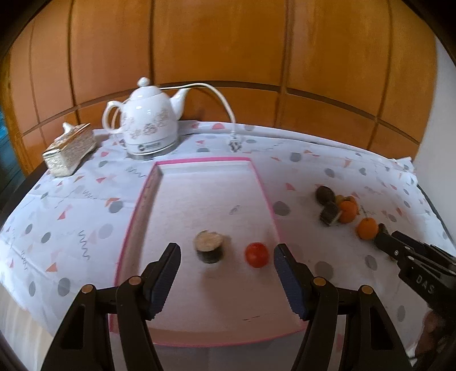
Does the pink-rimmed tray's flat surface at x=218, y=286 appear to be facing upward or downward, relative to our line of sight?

Up

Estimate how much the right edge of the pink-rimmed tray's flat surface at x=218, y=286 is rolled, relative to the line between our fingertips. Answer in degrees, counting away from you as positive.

1

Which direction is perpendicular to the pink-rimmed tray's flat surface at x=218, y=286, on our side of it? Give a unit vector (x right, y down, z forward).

x=0.04, y=-0.78, z=-0.62

